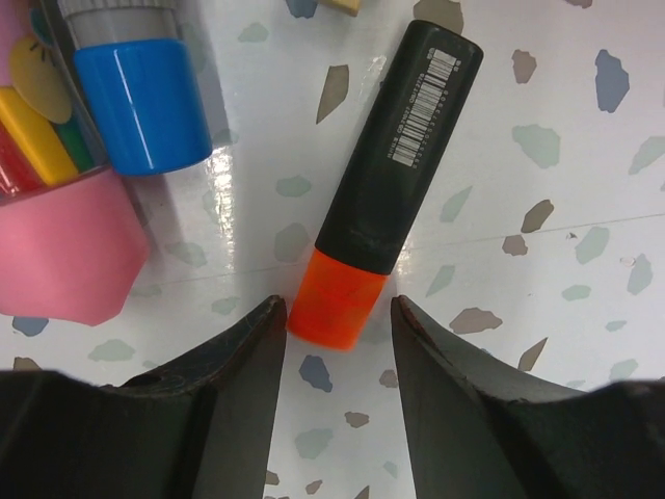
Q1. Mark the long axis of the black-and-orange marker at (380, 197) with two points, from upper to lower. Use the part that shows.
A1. (450, 31) and (318, 345)

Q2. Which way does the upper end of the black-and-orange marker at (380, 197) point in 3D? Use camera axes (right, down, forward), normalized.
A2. x=0.36, y=-0.89, z=-0.28

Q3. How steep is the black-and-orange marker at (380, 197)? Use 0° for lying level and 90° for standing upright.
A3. 2 degrees.

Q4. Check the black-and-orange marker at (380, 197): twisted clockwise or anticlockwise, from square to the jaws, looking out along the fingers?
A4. Clockwise.

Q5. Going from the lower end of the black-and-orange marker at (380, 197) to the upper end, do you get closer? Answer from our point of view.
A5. Yes.

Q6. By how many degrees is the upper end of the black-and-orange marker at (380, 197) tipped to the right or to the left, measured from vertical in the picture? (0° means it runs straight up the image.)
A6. Right by 23 degrees.

